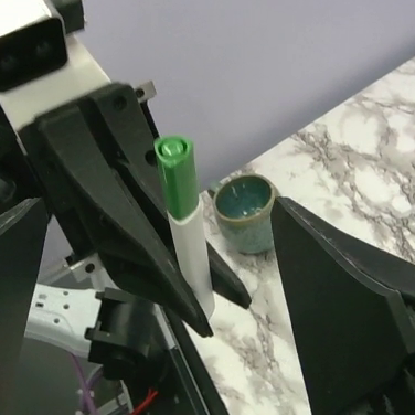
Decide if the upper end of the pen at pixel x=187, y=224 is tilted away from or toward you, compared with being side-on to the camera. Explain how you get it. Ends: upper x=169, y=135; lower x=206, y=317
Axis, lower to upper (right, down, forward): [-0.09, -0.62, -0.78]
Result: Toward
